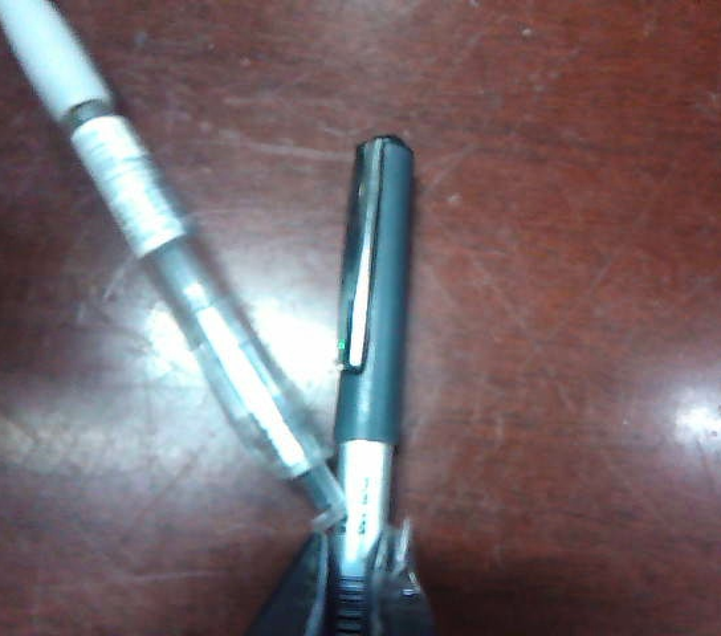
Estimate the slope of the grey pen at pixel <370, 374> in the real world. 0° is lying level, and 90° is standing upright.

2°

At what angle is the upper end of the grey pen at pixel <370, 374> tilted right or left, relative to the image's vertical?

4° right

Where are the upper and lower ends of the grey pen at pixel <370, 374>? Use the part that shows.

<385, 136> and <354, 634>

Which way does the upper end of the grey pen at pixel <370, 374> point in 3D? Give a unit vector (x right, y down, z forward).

x=0.06, y=-0.98, z=0.20

